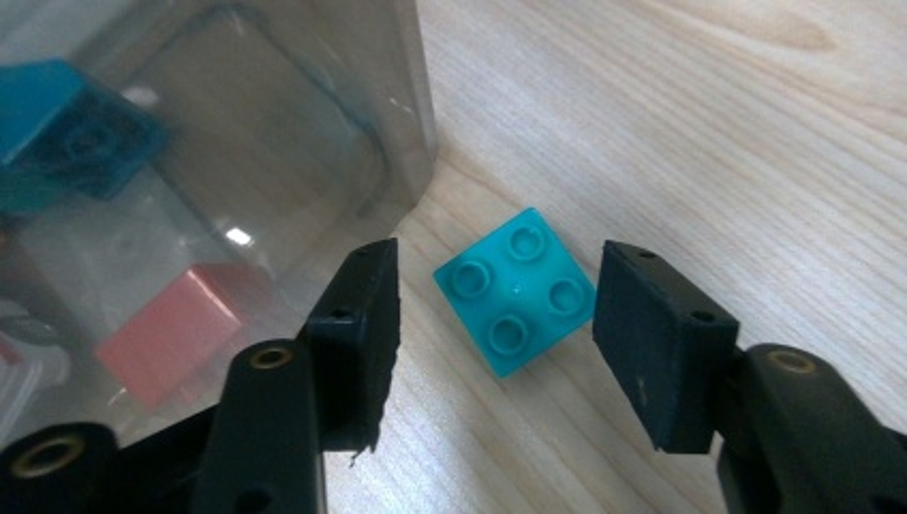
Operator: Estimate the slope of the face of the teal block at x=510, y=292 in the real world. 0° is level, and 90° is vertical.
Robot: 11 degrees
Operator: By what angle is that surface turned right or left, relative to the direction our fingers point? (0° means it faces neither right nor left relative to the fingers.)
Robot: left by 8 degrees
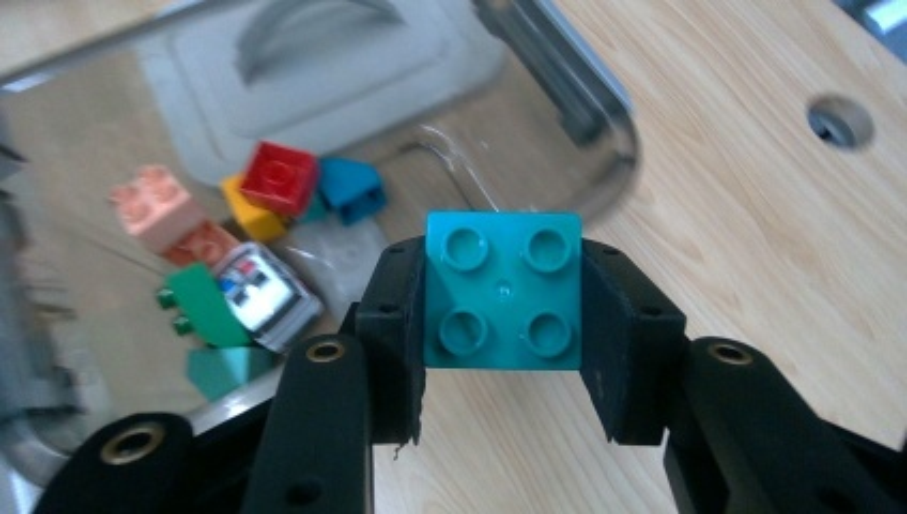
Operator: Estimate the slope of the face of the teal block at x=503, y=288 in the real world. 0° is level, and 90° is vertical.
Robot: 16 degrees
